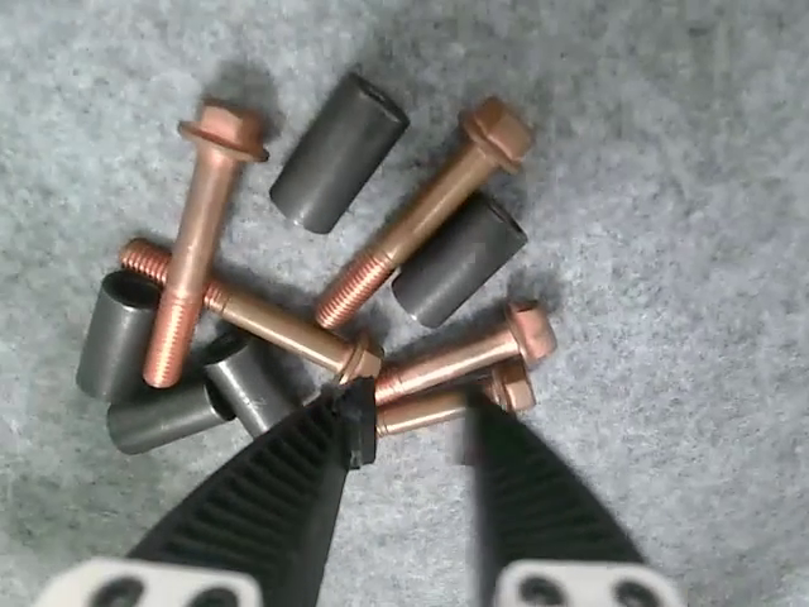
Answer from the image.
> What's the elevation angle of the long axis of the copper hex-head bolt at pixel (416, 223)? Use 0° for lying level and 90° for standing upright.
4 degrees
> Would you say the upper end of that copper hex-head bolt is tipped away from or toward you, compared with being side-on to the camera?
toward me
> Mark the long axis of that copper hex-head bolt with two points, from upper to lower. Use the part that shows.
(518, 116) and (319, 323)
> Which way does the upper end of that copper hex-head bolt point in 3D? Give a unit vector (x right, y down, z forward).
[0.65, -0.63, -0.42]
